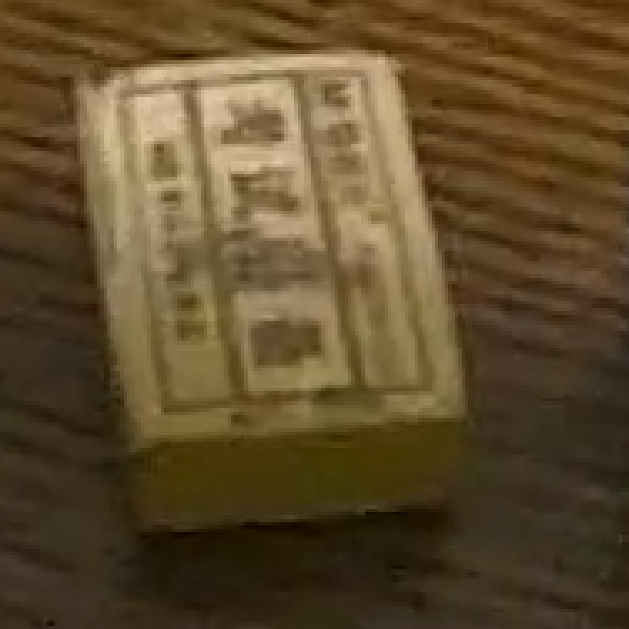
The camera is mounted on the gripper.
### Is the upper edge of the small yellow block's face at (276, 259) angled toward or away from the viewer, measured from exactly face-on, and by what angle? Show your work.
Normal (right, down, forward): x=0.04, y=-0.59, z=-0.81
Result: Away by 37 degrees

